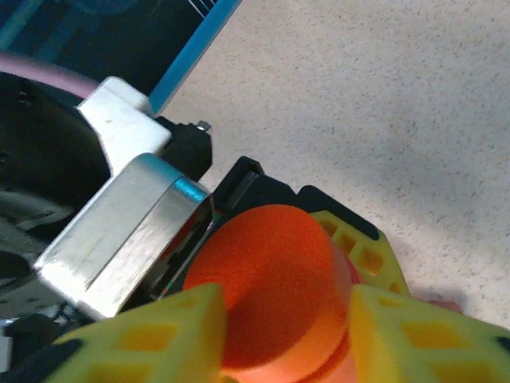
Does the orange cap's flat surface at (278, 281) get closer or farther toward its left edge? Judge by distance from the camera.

Farther

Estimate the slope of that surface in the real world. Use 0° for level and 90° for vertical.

16 degrees

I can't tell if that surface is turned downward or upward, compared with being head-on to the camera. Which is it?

Up

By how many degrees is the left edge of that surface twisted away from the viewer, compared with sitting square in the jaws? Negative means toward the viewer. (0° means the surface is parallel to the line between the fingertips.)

22

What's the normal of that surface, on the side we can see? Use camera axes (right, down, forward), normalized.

[-0.43, -0.58, -0.69]

